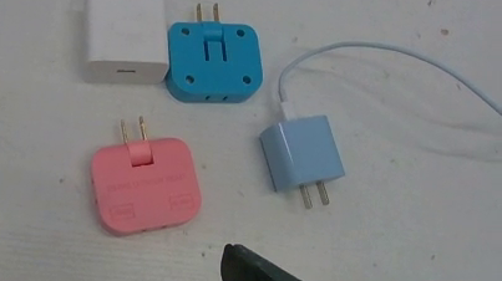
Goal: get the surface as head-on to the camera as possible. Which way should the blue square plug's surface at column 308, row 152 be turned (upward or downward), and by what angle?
Turn it down by 21°.
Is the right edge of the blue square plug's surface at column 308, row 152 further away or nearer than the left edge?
Further away.
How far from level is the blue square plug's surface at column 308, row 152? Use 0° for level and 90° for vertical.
2°.
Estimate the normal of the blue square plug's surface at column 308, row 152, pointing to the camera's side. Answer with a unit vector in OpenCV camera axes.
(0.39, -0.33, -0.86)
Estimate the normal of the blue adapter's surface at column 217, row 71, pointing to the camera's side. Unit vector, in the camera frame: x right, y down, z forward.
(0.38, -0.32, -0.87)
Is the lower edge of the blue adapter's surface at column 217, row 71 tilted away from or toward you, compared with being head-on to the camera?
Toward.
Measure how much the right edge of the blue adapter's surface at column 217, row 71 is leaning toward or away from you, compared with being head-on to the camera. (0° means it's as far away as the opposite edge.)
Away by 21°.
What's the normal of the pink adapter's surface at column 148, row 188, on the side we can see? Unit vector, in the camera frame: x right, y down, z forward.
(0.37, -0.33, -0.87)
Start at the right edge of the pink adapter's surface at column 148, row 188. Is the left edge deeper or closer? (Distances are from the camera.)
Closer.
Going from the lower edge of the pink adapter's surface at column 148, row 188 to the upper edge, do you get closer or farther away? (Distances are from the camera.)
Farther away.
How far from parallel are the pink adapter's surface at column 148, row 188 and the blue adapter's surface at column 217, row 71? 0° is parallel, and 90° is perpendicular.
0°.
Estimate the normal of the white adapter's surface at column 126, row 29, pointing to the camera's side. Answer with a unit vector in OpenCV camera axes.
(0.39, -0.32, -0.86)
